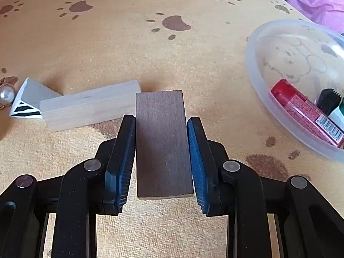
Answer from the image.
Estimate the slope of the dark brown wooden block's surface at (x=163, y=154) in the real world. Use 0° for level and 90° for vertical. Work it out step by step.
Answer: Normal (right, down, forward): (0.01, -0.24, -0.97)
Up: (0.06, -0.53, -0.84)
Result: 19 degrees
